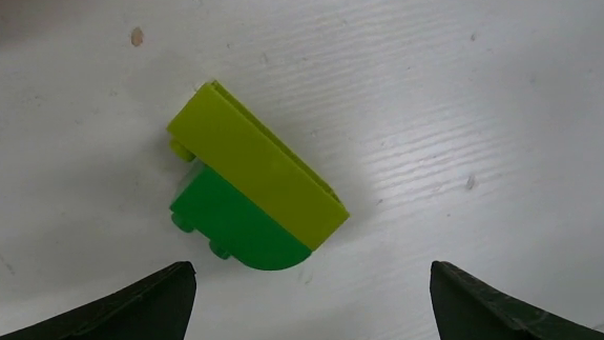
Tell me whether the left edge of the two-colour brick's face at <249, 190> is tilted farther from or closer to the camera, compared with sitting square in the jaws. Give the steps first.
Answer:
Normal (right, down, forward): [0.13, 0.25, -0.96]
Line between the fingertips: [1.00, -0.01, -0.06]
Result: Closer to the camera
